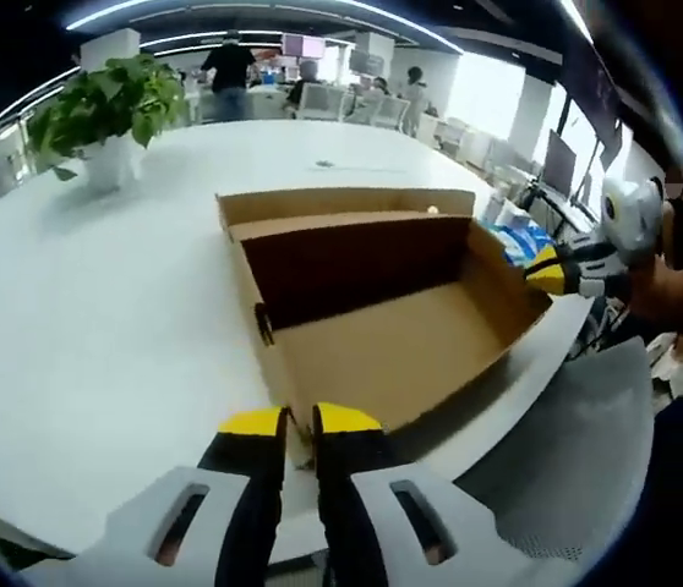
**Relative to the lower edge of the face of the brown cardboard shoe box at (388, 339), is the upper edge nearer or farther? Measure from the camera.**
farther

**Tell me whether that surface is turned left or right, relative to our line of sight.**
right

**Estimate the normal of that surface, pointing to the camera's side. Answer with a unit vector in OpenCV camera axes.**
x=0.21, y=-0.66, z=-0.72

